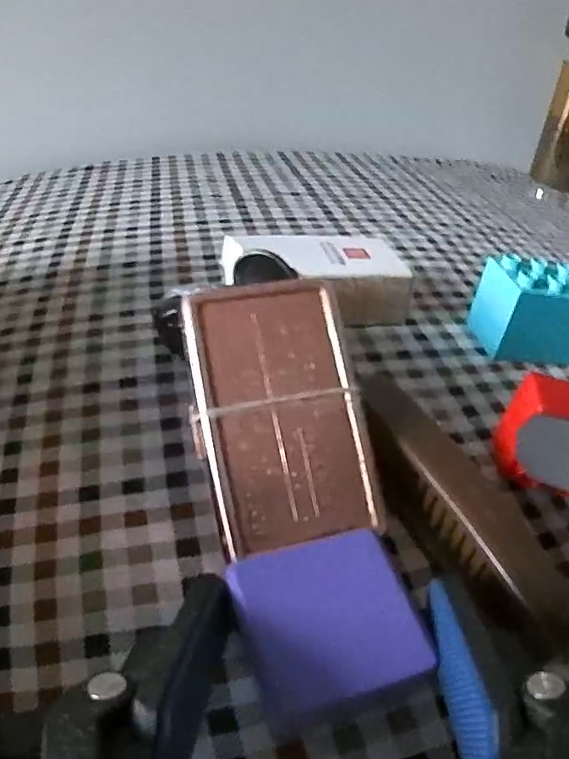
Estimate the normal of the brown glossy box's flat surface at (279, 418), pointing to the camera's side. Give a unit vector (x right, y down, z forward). x=0.21, y=-0.24, z=-0.95
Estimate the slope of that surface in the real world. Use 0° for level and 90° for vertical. 36°.
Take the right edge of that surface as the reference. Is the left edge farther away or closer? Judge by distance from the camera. Closer.
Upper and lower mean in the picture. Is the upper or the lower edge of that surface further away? The upper edge.
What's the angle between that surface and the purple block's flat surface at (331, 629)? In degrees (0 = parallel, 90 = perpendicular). 36°.
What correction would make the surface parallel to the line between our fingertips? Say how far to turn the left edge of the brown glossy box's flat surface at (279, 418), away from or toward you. Turn it 16° away from me.
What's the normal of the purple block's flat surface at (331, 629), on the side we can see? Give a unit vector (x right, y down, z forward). x=0.02, y=-0.75, z=-0.66
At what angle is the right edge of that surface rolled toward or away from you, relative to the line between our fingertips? 3° away from me.
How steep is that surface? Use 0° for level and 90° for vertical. 4°.
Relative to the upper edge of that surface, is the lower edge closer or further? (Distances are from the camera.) Closer.
